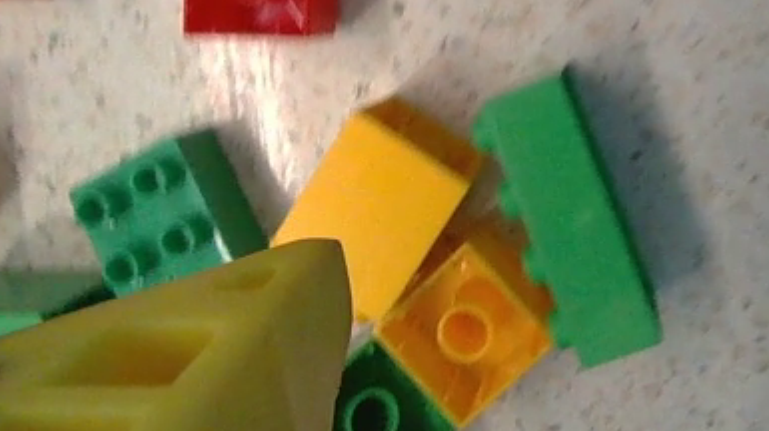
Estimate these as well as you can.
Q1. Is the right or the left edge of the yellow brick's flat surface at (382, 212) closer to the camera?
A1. Right.

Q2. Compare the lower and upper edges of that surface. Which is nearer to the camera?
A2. Upper.

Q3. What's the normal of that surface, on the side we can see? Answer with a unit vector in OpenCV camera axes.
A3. [-0.27, 0.25, -0.93]

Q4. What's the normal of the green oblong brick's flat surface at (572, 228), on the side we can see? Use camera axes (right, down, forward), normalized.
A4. [-0.29, 0.27, -0.92]

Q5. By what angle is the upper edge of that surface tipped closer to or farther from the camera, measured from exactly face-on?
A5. Closer by 17 deg.

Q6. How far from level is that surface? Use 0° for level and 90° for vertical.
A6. 2 deg.

